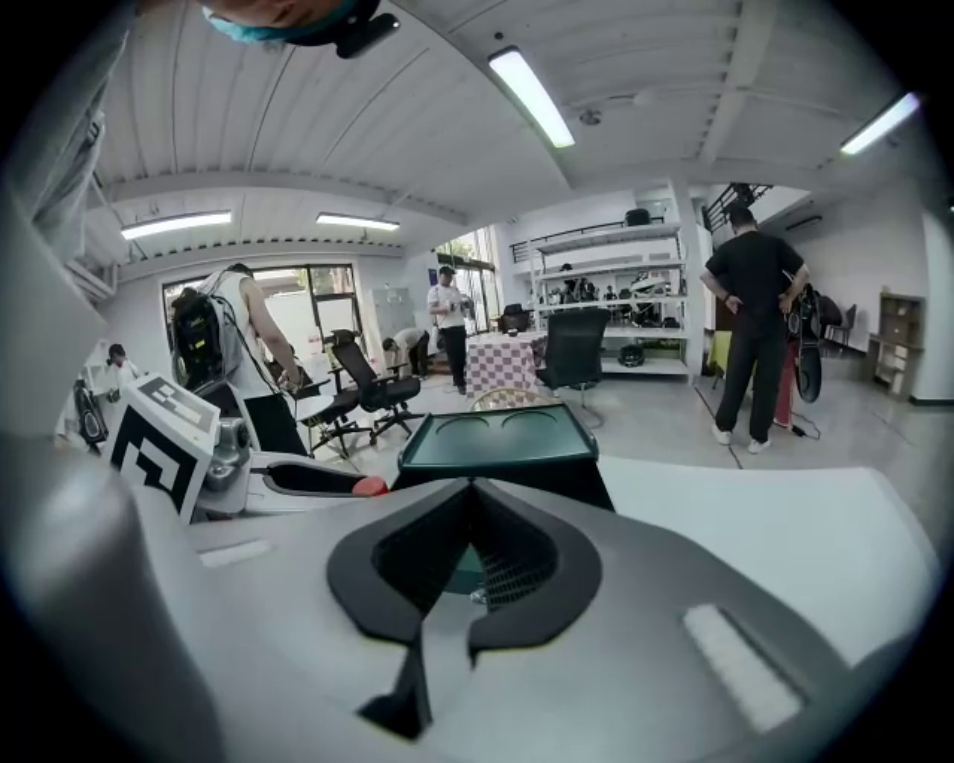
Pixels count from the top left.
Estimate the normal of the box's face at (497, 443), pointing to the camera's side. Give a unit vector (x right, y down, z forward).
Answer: x=-0.14, y=-0.94, z=-0.31
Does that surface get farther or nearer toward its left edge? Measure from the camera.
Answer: Farther.
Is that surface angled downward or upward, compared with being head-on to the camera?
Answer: Up.
